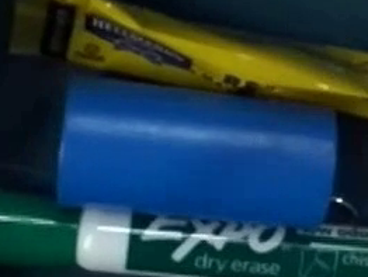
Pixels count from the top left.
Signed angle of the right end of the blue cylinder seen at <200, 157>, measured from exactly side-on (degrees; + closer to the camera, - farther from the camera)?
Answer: -3
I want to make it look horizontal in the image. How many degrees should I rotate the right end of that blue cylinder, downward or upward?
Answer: Turn it 6 degrees upward.
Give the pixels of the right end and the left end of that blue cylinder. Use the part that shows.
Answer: <335, 172> and <59, 142>
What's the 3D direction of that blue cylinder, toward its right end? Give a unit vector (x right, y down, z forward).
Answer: [0.99, 0.11, 0.04]
